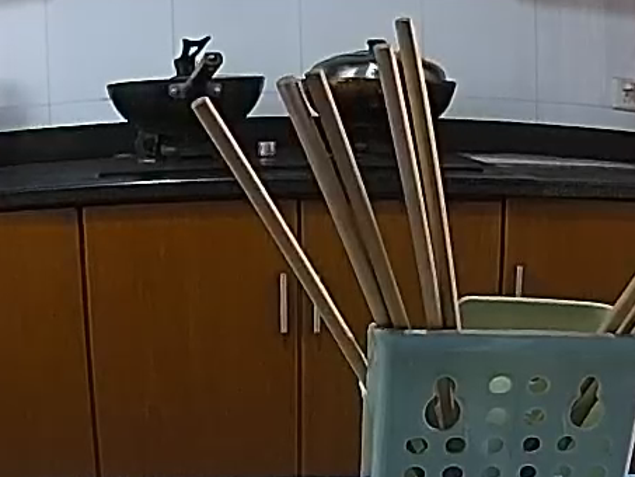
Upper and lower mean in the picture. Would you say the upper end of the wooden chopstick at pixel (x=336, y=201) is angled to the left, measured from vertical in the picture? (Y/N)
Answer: Y
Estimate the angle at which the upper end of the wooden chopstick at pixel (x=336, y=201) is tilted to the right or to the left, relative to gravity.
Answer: 21 degrees to the left
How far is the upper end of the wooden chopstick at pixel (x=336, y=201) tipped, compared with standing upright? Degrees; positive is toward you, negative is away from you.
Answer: 25
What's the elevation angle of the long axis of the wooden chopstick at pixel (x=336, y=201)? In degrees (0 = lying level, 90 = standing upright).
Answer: 59 degrees
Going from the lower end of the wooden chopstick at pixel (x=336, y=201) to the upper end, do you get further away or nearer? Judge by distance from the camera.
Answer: nearer
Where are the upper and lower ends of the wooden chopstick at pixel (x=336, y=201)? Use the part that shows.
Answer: (x=285, y=77) and (x=384, y=327)
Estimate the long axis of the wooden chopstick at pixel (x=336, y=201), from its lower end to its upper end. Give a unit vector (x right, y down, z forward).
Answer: [-0.33, -0.81, -0.49]
